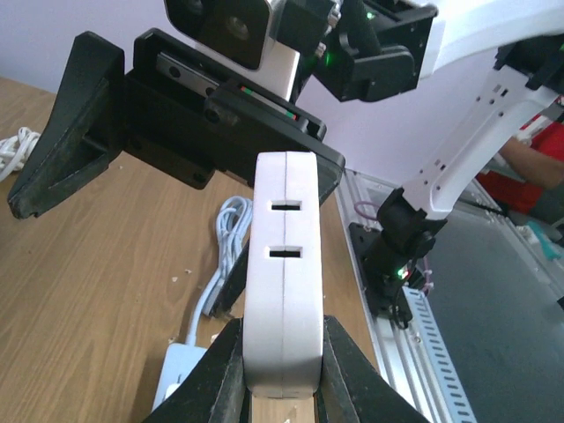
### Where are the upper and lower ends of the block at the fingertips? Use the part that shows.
(x=291, y=151) and (x=278, y=398)

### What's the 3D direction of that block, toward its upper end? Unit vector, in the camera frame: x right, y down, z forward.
[0.05, -0.88, 0.48]

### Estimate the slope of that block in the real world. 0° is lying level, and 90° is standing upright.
22 deg

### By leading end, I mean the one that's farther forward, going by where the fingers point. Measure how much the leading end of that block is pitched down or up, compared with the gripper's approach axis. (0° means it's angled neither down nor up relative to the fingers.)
Up by 37 deg

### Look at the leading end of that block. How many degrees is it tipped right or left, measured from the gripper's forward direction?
Right by 5 deg

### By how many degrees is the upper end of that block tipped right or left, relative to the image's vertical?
Right by 3 deg

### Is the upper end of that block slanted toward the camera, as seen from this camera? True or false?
False

